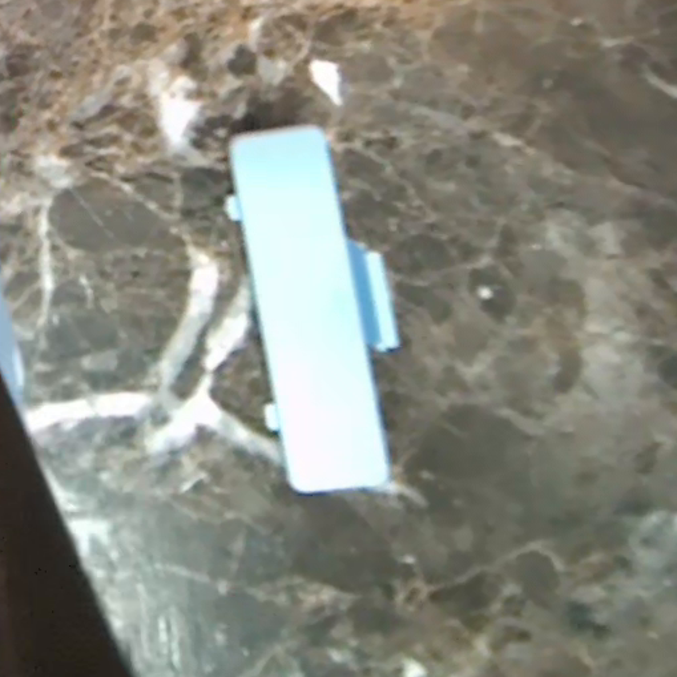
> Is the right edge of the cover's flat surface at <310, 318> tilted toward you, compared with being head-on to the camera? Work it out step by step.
Normal (right, down, forward): [0.24, 0.33, -0.91]
Result: No
